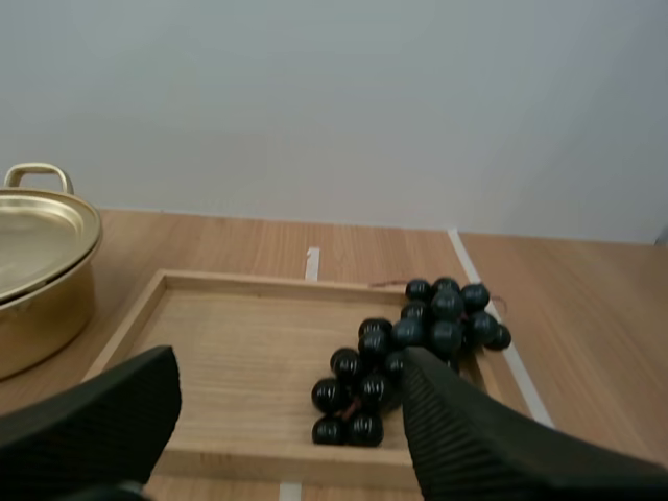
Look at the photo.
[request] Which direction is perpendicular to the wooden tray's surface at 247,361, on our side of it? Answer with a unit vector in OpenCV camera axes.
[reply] [0.06, -0.84, -0.53]
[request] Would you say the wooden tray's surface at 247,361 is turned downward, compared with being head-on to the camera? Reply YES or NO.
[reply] NO
